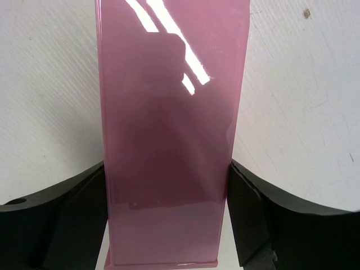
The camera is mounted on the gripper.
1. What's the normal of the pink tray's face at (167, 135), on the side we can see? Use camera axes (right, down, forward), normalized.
x=0.11, y=0.30, z=-0.95
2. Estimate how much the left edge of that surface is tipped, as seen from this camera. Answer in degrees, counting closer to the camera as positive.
3
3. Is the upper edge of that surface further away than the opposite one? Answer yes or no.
no
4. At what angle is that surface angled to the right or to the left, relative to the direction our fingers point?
right by 7 degrees
